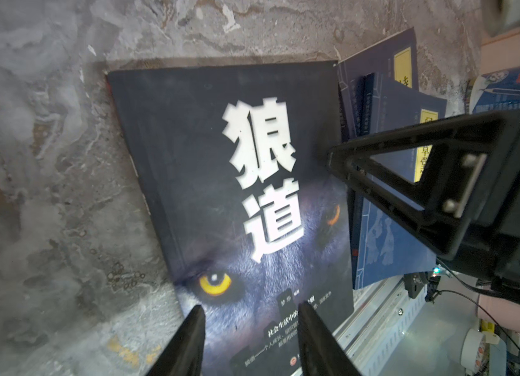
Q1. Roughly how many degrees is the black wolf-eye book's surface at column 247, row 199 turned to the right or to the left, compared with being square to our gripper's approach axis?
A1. To the right by 31°

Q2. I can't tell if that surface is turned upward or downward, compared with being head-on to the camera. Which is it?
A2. Downward

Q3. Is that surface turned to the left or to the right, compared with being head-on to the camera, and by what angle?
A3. To the right by 29°

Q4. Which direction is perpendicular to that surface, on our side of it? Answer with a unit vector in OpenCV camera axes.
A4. x=0.52, y=0.08, z=-0.85

